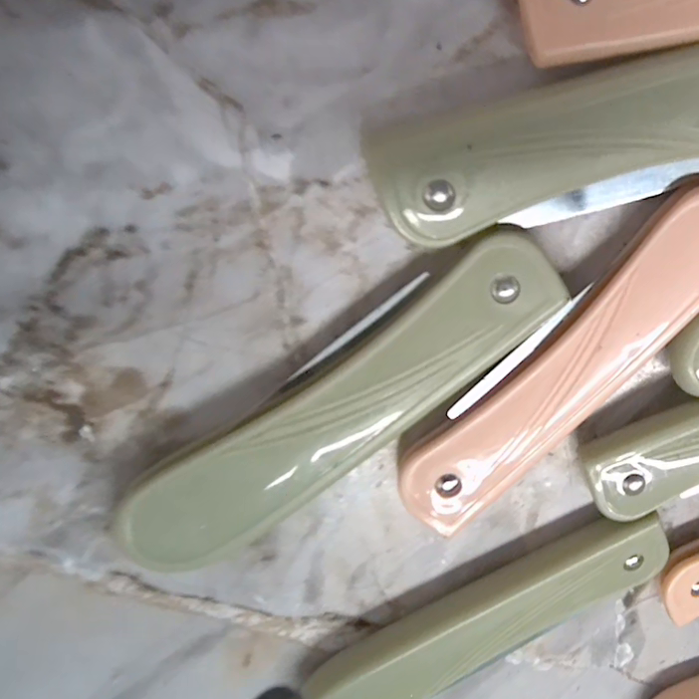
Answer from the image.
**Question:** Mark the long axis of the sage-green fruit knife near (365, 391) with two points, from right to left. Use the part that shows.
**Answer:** (547, 256) and (133, 562)

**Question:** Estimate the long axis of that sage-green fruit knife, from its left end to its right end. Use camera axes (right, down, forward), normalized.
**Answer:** (0.78, -0.58, -0.24)

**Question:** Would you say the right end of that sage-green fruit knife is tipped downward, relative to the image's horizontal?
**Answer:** Nope

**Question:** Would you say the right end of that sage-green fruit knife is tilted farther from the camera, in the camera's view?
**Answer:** Nope

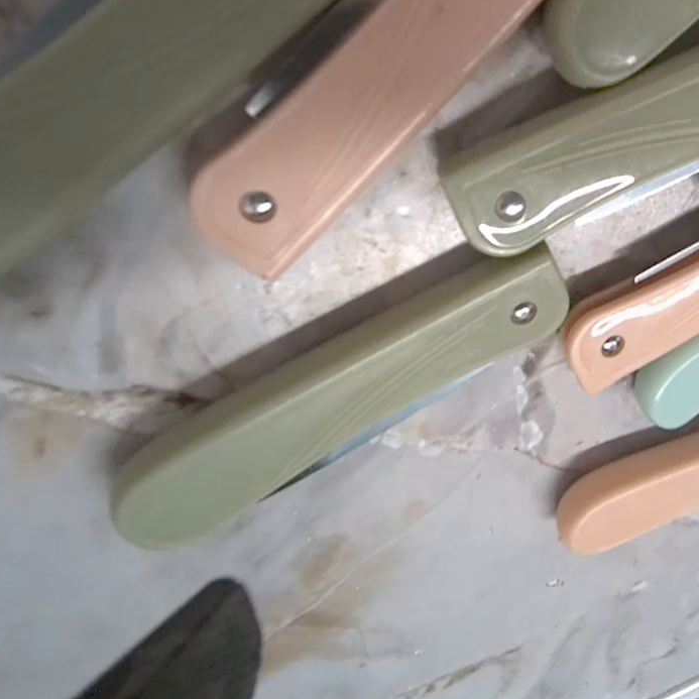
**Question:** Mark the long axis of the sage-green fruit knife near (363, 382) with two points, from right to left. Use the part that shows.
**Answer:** (556, 269) and (116, 528)

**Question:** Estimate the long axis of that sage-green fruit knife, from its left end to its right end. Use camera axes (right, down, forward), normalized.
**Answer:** (0.85, -0.46, -0.25)

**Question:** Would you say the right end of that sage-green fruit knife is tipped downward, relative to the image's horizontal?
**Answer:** Nope

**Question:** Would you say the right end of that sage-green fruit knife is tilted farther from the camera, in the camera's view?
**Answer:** Nope

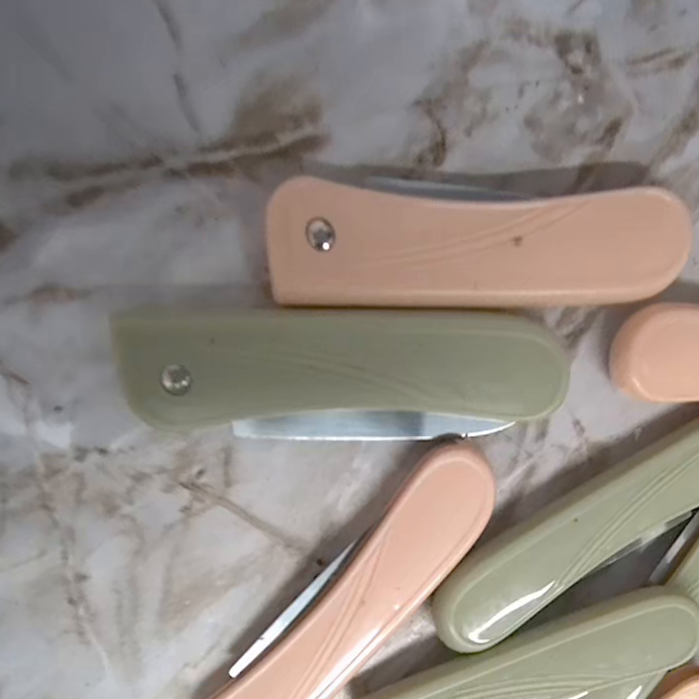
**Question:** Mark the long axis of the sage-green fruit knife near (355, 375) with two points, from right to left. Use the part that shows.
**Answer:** (567, 378) and (116, 372)

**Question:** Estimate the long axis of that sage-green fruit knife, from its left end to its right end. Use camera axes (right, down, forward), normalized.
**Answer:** (0.99, -0.01, 0.14)

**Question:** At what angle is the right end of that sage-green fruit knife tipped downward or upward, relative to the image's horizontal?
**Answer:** Down by 1°

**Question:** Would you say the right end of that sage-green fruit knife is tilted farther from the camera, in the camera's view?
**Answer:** Yep

